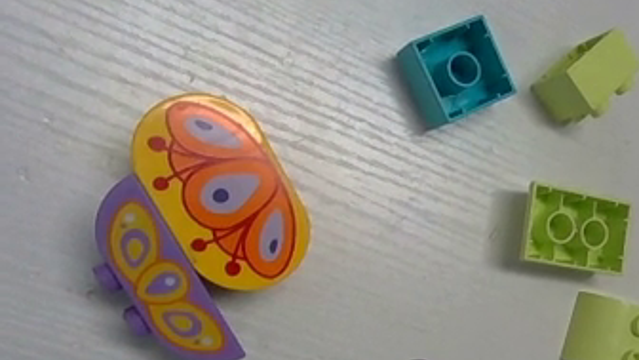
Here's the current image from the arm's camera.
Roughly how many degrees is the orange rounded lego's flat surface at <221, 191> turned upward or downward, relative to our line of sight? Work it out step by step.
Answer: Normal (right, down, forward): x=0.19, y=-0.09, z=-0.98
Result: upward by 4 deg
